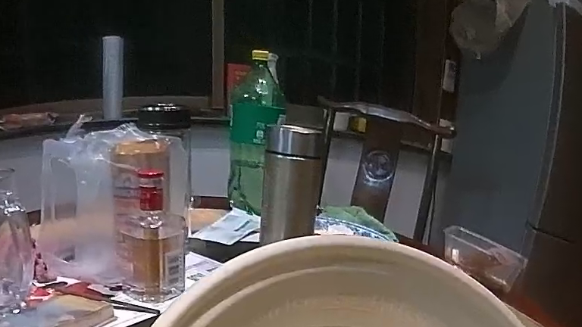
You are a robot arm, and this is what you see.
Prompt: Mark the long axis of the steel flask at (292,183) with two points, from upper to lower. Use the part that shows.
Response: (297,118) and (286,248)

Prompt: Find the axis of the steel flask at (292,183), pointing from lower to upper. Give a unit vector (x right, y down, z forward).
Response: [0.11, -0.98, -0.14]

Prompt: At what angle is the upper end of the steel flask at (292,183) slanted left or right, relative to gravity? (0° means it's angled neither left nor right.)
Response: 1° left

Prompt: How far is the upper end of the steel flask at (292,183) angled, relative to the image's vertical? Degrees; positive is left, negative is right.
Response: -5

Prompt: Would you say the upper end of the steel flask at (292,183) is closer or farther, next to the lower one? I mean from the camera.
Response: closer

